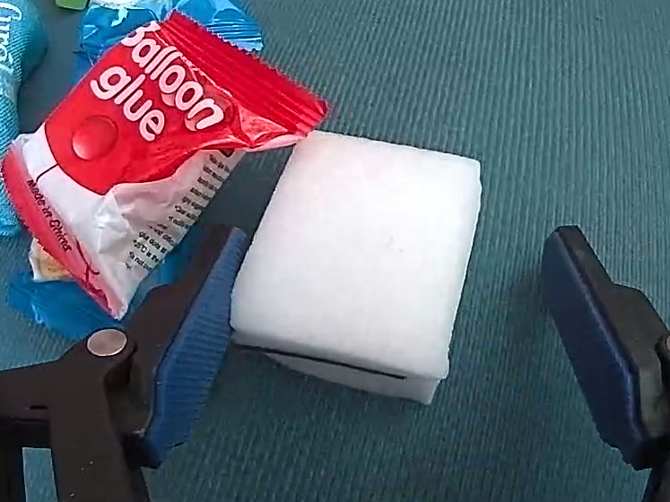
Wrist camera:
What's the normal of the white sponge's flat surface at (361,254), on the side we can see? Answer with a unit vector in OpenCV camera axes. x=-0.20, y=-0.37, z=-0.91
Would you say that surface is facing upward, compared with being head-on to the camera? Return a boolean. True
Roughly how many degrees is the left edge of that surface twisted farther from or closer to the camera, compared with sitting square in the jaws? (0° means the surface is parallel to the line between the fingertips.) 6 degrees farther.
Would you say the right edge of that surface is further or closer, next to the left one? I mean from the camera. Closer.
